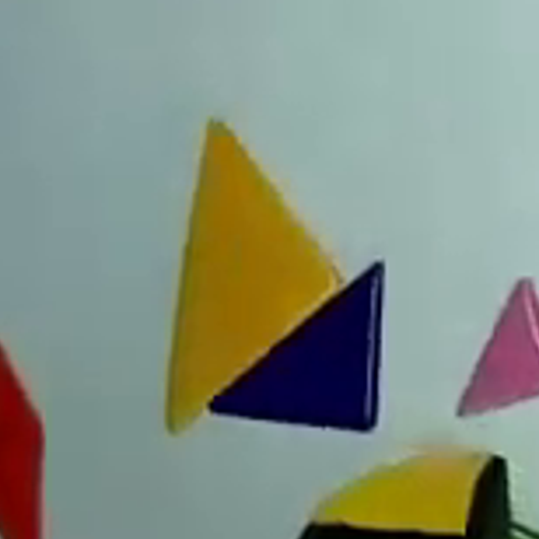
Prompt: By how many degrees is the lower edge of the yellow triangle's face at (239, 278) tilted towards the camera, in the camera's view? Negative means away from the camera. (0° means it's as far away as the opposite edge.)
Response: 16

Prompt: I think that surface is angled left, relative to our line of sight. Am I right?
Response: Yes

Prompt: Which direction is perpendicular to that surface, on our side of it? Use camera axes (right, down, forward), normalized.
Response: (-0.18, -0.28, -0.94)

